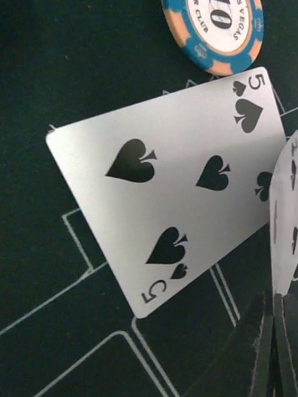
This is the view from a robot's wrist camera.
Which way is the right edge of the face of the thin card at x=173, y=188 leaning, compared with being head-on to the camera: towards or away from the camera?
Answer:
away from the camera
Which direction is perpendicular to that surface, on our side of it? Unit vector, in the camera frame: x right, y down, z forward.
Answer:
[0.47, 0.11, -0.88]
